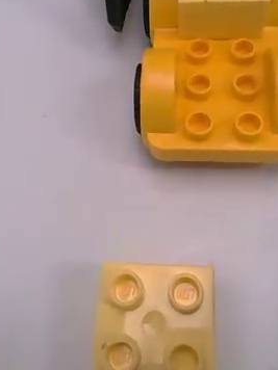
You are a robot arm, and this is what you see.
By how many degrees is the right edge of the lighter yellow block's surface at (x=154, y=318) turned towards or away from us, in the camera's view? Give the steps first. Normal (right, down, forward): x=-0.08, y=-0.40, z=-0.91
Result: towards us by 3°
